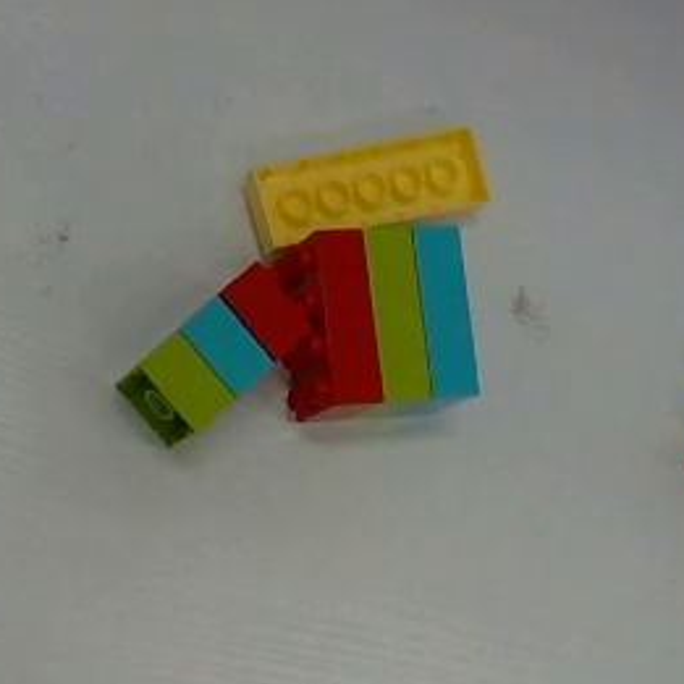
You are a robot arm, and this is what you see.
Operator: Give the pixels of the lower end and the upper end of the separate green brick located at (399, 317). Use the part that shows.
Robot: (410, 406) and (387, 225)
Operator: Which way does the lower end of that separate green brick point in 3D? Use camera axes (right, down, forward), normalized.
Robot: [0.14, 0.97, -0.22]
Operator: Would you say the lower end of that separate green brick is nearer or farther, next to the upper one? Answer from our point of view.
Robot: nearer
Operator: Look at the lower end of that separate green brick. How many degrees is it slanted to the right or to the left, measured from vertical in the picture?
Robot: right by 7 degrees
